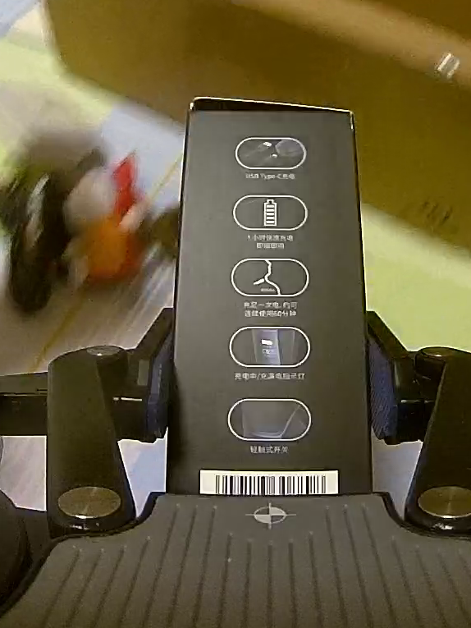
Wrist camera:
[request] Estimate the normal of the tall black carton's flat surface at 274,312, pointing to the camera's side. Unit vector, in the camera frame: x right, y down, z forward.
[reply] (-0.02, -0.29, -0.96)
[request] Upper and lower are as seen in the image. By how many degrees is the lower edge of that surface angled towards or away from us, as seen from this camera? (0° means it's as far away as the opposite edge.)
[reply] 17 degrees towards.
